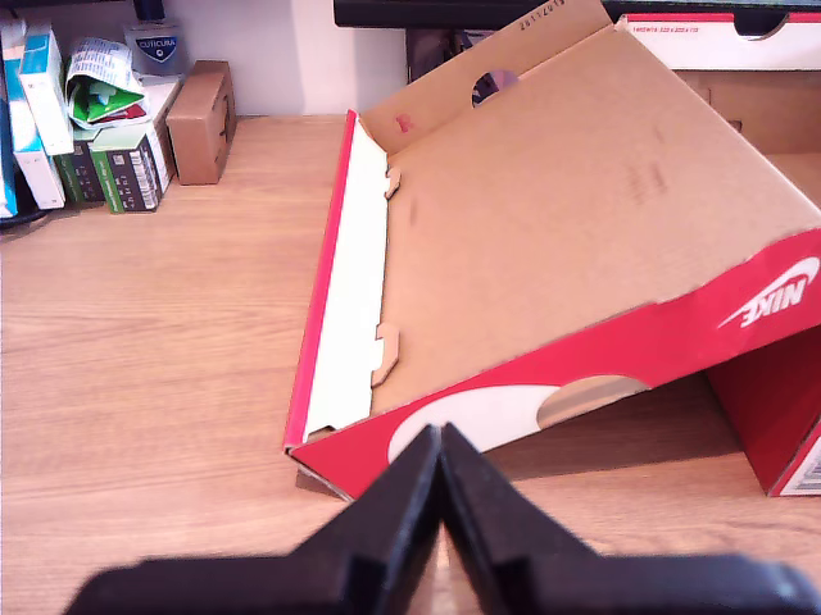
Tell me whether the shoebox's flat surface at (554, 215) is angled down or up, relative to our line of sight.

up

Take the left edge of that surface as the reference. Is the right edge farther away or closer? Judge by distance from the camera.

closer

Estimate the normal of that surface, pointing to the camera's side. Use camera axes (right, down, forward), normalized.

x=-0.53, y=-0.65, z=-0.54

